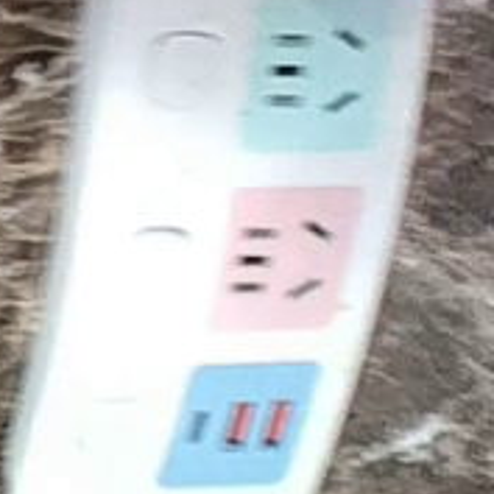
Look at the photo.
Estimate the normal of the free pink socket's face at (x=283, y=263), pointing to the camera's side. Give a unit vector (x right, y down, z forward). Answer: [0.32, 0.38, -0.87]
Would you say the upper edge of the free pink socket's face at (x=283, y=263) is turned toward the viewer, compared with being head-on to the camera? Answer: yes
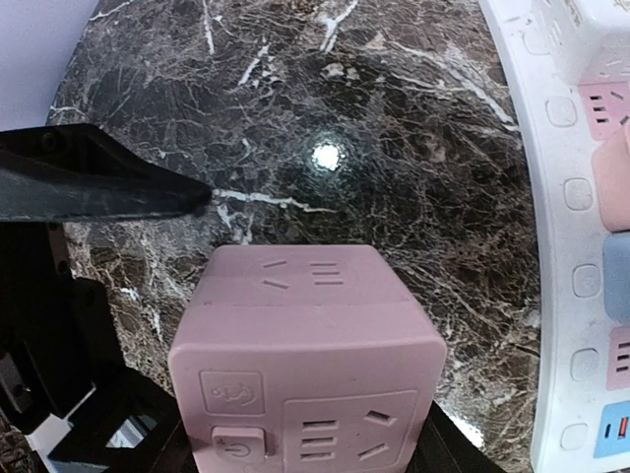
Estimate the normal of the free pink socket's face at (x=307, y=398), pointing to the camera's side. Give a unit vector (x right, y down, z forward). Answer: [0.12, 0.26, -0.96]
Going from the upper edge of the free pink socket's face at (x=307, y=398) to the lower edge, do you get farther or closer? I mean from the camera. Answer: farther
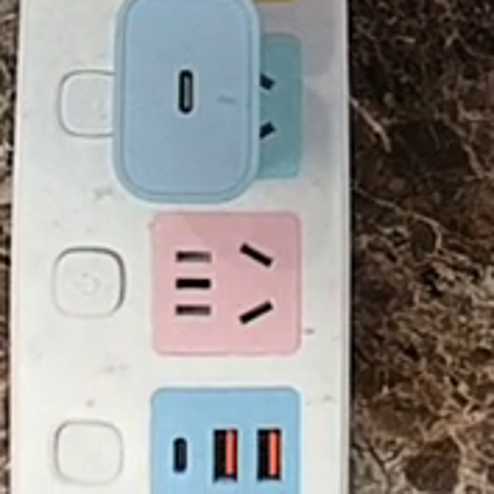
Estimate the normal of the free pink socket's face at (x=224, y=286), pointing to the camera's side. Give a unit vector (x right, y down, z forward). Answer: [0.06, 0.08, -1.00]
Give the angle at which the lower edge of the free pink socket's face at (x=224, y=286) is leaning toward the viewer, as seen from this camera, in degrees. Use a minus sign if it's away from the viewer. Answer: -7
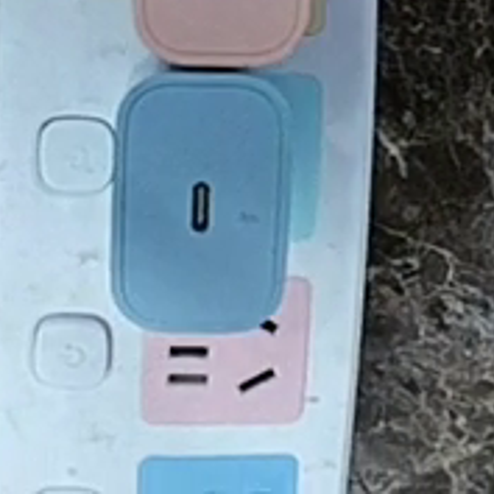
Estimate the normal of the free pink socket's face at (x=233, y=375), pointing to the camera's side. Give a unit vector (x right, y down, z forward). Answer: [0.11, 0.26, -0.96]
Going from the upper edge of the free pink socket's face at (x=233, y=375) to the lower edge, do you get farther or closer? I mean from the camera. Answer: farther
